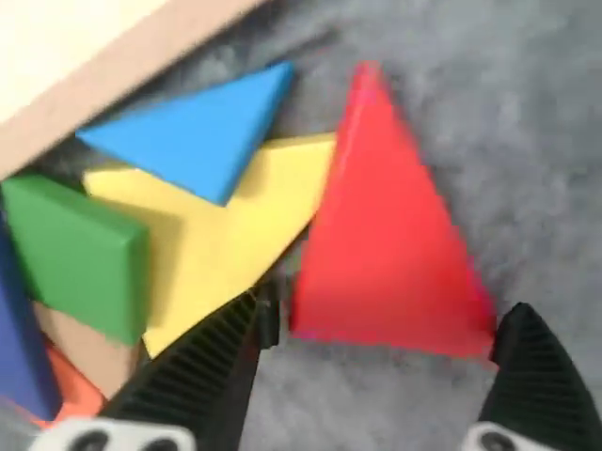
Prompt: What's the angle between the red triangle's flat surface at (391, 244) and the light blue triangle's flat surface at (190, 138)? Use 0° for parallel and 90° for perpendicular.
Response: 30 deg

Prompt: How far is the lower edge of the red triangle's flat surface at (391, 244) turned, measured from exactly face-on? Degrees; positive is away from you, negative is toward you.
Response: 30

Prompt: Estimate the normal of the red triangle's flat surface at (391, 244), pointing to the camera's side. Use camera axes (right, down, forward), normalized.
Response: (0.05, 0.44, -0.90)

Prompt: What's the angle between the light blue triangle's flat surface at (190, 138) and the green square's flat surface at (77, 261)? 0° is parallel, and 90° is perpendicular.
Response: 34 deg

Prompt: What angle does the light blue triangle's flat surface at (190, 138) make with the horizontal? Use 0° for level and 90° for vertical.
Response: 30 deg

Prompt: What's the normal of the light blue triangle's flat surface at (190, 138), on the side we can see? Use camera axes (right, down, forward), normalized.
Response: (-0.01, -0.06, -1.00)

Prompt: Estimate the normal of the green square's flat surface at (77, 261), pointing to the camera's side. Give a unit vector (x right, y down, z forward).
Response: (-0.27, 0.45, -0.85)

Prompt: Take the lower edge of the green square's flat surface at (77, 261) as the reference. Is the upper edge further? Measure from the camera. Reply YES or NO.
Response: NO

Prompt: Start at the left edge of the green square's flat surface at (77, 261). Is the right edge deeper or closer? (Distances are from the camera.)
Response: Closer

